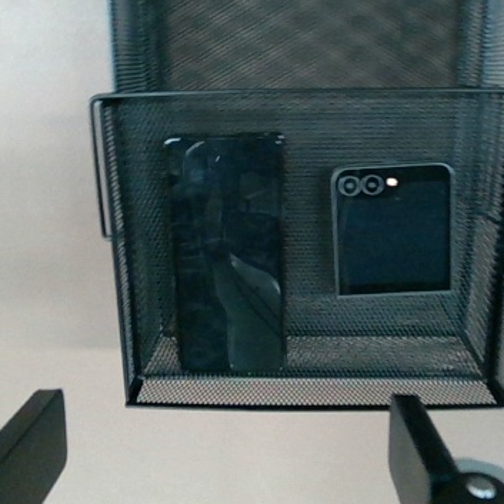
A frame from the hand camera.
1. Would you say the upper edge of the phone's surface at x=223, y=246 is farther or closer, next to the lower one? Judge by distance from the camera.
Closer
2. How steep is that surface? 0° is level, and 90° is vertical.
1 degree
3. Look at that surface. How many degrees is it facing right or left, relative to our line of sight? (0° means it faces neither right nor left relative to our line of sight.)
8 degrees left
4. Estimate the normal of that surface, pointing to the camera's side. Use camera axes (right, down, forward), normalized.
[-0.08, 0.31, -0.95]
